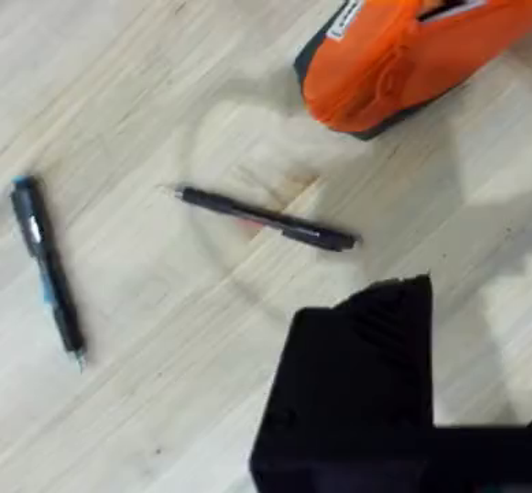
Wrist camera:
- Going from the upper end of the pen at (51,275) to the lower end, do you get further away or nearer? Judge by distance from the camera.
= further away
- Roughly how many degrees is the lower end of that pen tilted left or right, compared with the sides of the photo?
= 19° right
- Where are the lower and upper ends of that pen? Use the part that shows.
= (83,368) and (18,177)
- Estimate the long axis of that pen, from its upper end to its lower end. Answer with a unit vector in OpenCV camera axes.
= x=0.21, y=0.96, z=0.17
